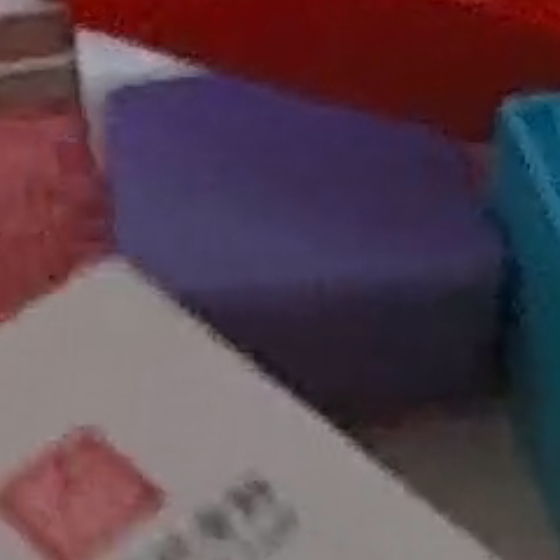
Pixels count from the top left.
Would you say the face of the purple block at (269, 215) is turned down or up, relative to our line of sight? Up
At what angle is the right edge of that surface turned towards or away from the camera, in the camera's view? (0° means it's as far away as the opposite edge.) 0 deg
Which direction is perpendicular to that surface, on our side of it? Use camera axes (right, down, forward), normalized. x=0.01, y=-0.68, z=-0.73
